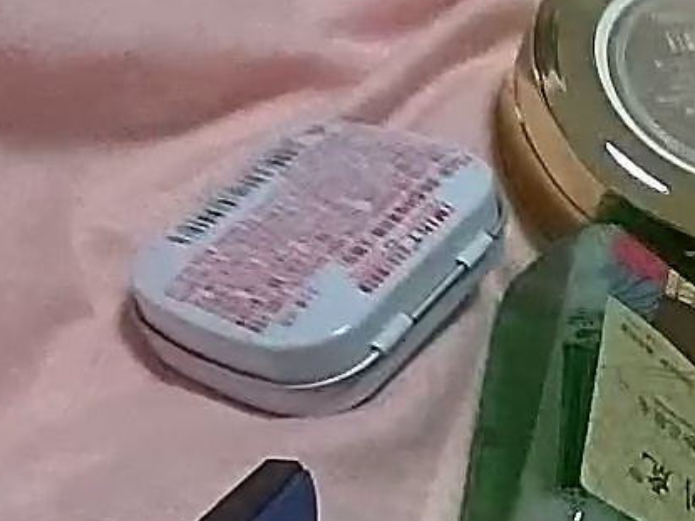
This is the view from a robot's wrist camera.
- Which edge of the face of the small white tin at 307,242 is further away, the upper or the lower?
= the upper edge
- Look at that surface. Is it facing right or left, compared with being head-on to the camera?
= left
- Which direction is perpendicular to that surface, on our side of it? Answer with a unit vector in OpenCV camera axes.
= (-0.14, -0.73, -0.67)
